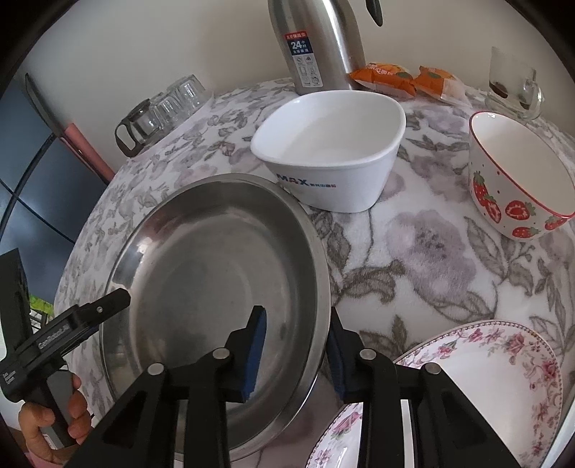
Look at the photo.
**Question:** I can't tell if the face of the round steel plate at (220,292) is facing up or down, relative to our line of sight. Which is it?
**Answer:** up

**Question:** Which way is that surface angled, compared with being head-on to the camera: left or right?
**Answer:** left

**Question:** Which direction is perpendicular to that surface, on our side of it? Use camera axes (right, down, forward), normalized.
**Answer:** (-0.32, -0.50, -0.81)

